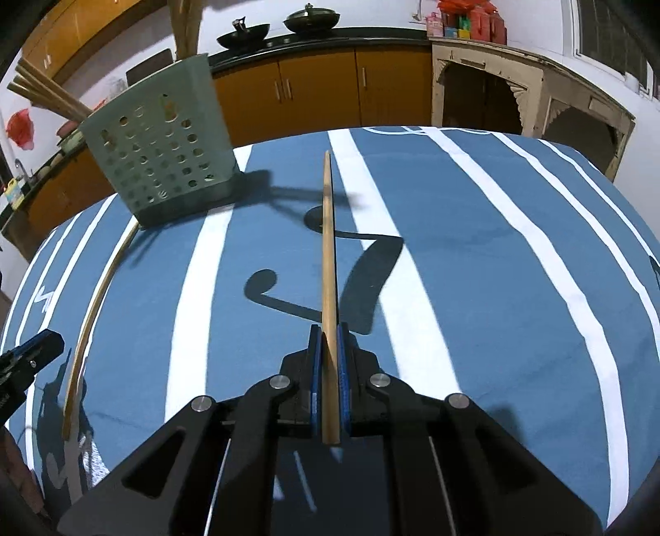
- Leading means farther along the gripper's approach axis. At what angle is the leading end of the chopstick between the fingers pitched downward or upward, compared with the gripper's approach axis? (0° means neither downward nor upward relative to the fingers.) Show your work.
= Ends: upper (327, 151); lower (332, 444)
Axis, lower to upper (right, down, forward): x=-0.01, y=-0.75, z=0.66
Fingers: x=0.00, y=-0.26, z=0.97
Result: 34° upward
